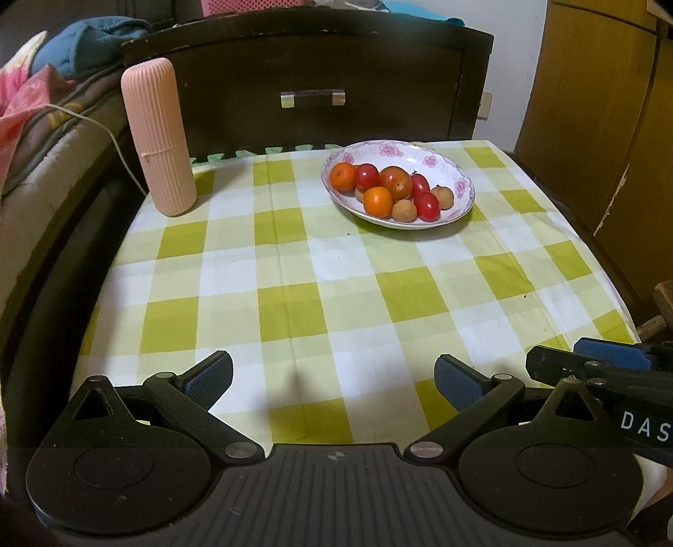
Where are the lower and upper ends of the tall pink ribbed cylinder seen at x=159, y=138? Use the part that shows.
x=177, y=215 and x=148, y=60
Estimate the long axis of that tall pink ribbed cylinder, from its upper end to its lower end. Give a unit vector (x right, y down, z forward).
[-0.09, 0.67, 0.73]
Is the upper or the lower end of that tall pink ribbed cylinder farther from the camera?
lower
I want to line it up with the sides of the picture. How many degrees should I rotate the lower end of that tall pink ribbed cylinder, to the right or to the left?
turn it 11 degrees left
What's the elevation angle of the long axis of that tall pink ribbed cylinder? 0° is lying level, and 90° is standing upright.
86 degrees
